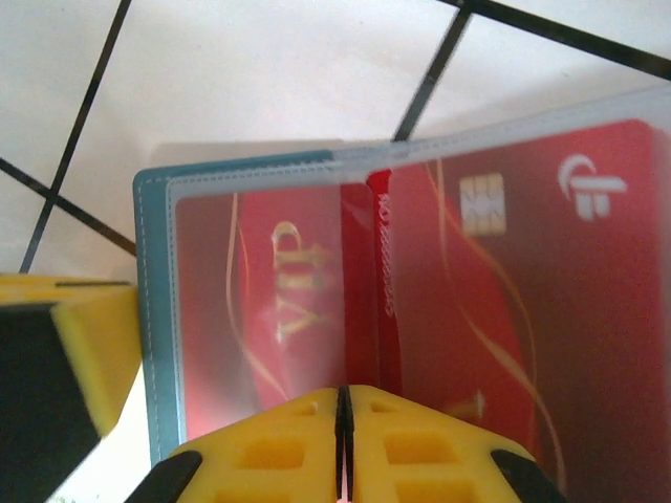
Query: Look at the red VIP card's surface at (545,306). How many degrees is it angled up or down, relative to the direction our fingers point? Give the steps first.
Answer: Normal (right, down, forward): (-0.38, 0.01, -0.92)
Fingers: (0.00, -0.44, 0.90)
Result: Up by 26 deg
